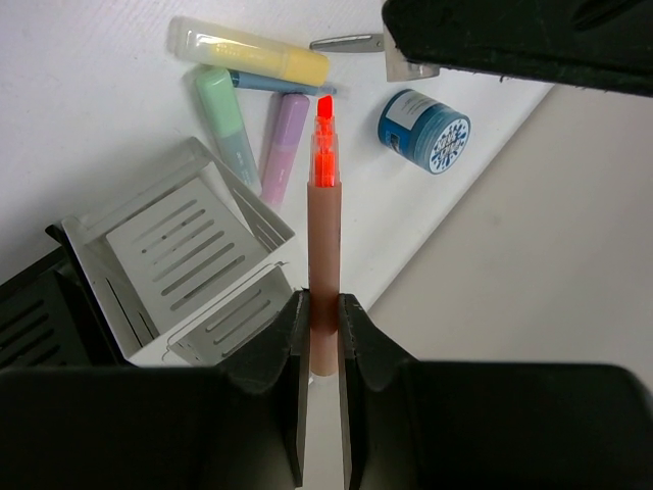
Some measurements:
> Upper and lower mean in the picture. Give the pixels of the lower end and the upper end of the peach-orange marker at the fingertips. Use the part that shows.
(324, 375) and (323, 96)
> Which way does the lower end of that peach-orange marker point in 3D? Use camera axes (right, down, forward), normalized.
(0.00, 0.93, 0.36)
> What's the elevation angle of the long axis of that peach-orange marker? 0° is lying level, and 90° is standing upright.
20 degrees
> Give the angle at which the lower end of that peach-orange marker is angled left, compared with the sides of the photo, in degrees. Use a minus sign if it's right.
0
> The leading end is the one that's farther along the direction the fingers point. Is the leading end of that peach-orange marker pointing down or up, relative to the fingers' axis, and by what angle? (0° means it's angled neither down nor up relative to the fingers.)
up by 62 degrees
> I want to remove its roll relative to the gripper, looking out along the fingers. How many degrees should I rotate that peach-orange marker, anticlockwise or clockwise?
0 degrees
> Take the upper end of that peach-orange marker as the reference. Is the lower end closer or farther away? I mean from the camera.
farther away
